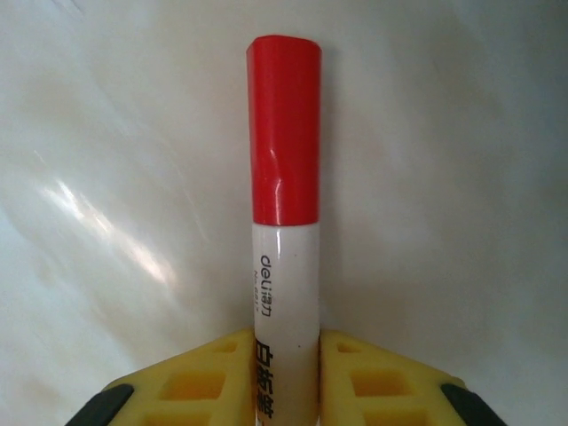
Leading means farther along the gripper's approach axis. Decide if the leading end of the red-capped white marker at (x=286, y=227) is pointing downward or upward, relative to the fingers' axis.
up
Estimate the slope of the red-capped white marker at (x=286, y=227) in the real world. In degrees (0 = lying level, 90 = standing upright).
1 deg
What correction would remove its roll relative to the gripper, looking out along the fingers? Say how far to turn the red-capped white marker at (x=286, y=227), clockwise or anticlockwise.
turn it clockwise by 1 deg
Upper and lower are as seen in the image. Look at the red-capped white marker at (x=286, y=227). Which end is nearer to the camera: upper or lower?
upper
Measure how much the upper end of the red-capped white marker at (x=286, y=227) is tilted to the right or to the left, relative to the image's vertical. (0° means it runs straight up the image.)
left by 1 deg
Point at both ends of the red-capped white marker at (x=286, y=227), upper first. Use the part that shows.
(x=282, y=35) and (x=290, y=425)
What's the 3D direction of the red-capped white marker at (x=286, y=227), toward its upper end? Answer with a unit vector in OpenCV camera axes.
(-0.02, -0.99, -0.13)
